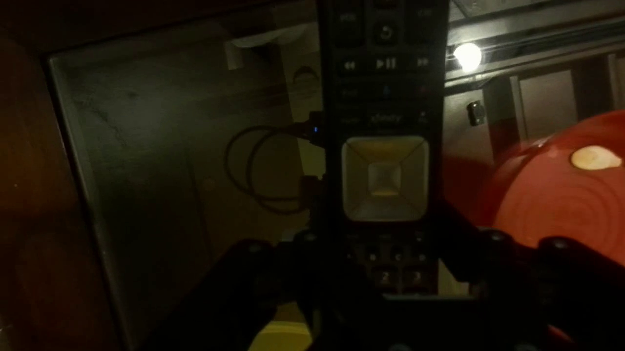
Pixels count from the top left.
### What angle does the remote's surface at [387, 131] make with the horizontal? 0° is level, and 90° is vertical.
3°

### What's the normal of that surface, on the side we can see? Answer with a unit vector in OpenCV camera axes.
[-0.06, 0.21, -0.98]

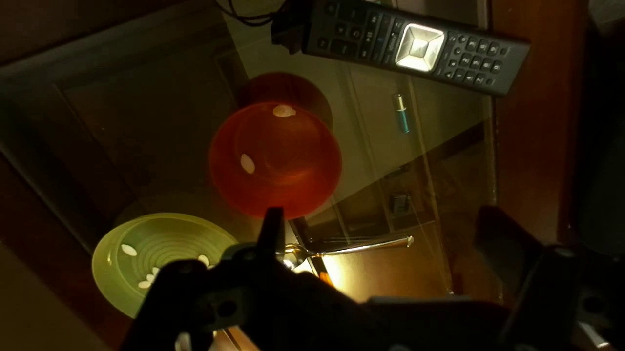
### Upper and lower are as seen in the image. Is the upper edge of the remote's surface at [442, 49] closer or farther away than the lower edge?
Closer

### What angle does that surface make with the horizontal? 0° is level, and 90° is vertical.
1°

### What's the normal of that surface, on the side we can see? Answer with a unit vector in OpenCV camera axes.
[0.01, 0.53, -0.85]

